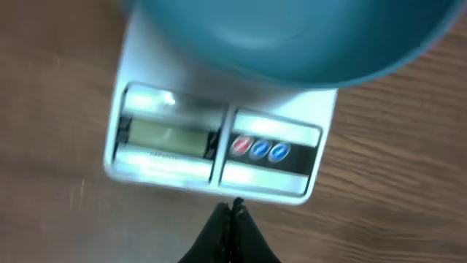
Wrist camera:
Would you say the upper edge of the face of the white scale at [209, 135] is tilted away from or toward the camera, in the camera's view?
toward
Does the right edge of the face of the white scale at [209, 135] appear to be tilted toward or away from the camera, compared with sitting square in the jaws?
away
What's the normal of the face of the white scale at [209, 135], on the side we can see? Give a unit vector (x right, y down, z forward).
(0.14, 0.13, -0.98)
